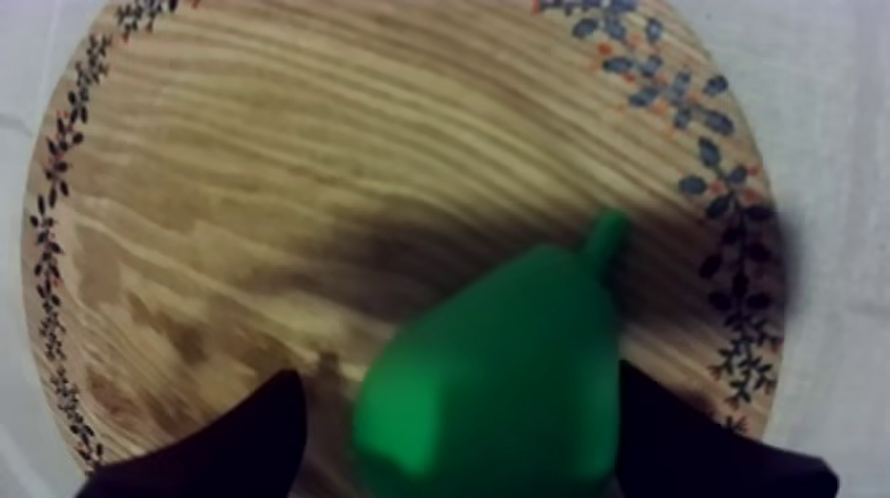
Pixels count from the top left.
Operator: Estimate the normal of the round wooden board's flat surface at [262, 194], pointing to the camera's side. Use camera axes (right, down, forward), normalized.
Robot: x=-0.20, y=0.14, z=-0.97
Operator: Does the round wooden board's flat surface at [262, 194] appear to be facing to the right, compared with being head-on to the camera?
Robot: No
